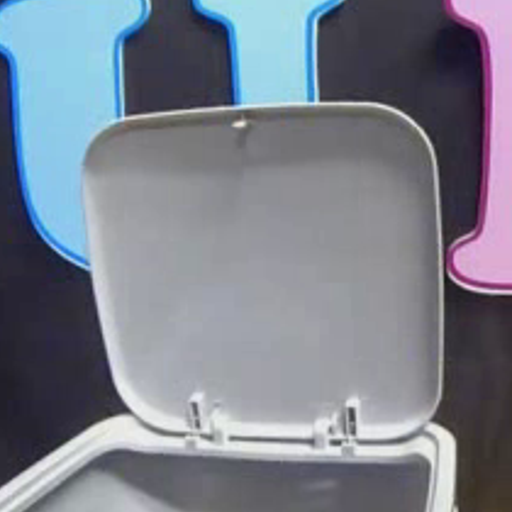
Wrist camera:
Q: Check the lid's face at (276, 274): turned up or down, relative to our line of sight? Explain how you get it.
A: Normal (right, down, forward): (-0.27, 0.28, -0.92)
Result: Down
